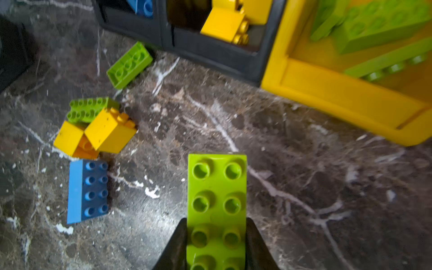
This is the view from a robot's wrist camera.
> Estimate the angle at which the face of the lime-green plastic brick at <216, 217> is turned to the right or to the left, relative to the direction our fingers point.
5 degrees to the left
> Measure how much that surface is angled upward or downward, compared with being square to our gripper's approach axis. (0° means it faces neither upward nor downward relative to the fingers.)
29 degrees upward
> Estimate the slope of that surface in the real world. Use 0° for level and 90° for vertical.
13 degrees
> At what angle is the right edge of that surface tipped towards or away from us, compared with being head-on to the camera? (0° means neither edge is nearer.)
3 degrees towards us
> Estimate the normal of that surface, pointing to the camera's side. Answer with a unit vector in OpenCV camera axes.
x=-0.06, y=-0.07, z=-1.00
